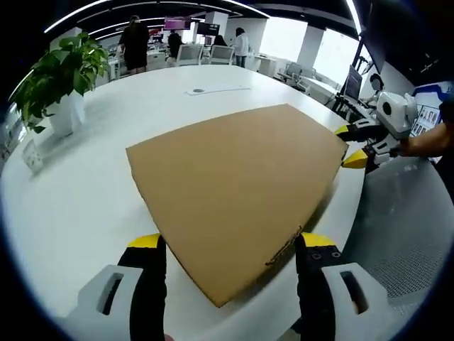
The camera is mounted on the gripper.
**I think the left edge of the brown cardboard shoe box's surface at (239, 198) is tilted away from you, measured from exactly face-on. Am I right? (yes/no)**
No

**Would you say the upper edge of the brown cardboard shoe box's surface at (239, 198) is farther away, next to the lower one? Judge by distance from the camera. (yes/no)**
Yes

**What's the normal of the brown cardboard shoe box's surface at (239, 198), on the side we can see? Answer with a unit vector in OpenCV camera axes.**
[0.15, -0.66, -0.74]

